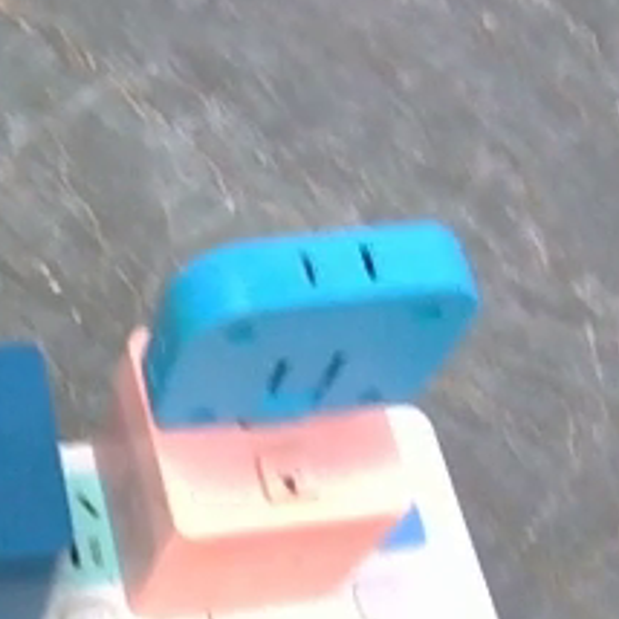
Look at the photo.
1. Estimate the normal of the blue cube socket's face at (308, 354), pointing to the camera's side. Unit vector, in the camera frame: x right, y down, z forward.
[0.25, 0.84, -0.48]
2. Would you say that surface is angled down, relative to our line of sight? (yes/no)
Yes
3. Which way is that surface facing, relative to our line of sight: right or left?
Right
